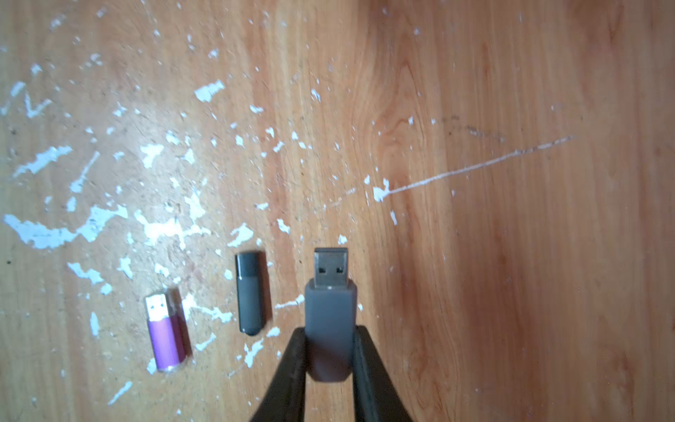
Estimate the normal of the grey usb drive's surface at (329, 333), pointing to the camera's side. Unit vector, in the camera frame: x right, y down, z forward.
x=0.07, y=0.19, z=-0.98
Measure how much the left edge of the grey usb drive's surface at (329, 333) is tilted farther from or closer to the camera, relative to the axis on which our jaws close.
closer by 3 degrees
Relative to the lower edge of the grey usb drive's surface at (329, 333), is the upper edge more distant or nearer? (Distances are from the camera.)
nearer
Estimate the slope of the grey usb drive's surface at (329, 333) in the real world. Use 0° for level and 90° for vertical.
10 degrees
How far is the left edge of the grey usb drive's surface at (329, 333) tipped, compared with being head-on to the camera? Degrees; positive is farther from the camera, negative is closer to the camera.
-3
